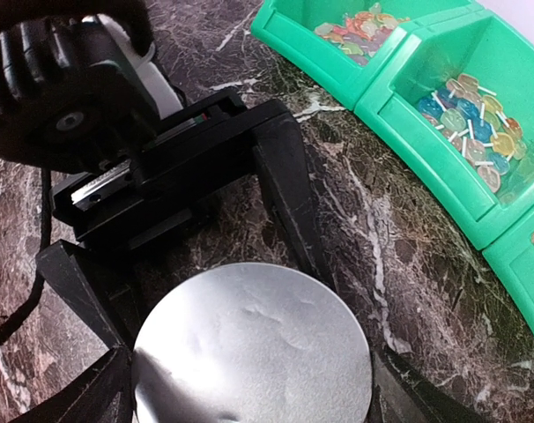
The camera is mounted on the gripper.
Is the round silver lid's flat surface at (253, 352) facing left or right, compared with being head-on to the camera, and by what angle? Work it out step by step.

Normal (right, down, forward): [-0.01, -0.45, -0.89]
Result: 3° left

